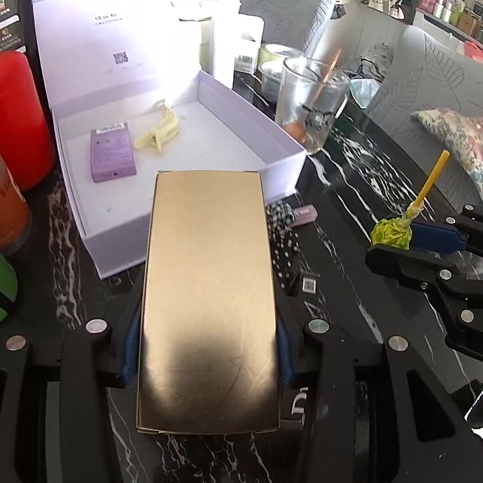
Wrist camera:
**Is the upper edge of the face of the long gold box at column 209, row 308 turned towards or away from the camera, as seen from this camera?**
away from the camera

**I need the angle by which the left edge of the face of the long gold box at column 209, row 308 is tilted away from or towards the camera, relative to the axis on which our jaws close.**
1° towards the camera

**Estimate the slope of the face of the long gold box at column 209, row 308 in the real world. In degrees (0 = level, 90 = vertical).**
9°

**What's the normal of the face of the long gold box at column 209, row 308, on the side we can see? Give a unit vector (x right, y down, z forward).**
[0.15, -0.40, -0.90]

